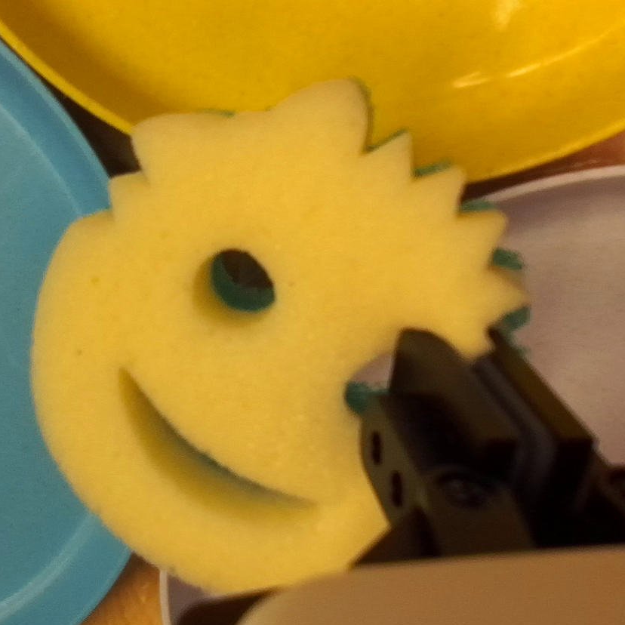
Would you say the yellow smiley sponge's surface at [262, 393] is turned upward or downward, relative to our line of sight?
down

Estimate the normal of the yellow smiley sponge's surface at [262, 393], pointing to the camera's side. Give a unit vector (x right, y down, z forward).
x=0.01, y=0.19, z=-0.98

